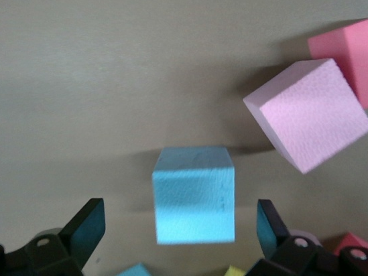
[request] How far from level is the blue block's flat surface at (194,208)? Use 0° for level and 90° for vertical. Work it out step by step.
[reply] Normal (right, down, forward): x=-0.01, y=0.22, z=-0.97
Up: x=-0.03, y=0.25, z=-0.97
Result: 2 degrees.
